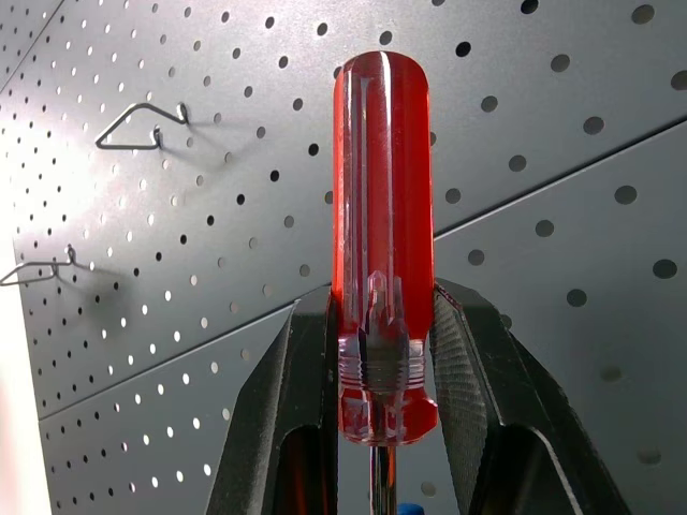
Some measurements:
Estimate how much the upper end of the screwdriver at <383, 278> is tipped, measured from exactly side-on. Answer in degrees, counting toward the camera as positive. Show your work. Ends: upper <386, 51>; lower <380, 514>
Axis, lower to upper (right, down, forward): (0.02, -1.00, 0.06)
Result: -1
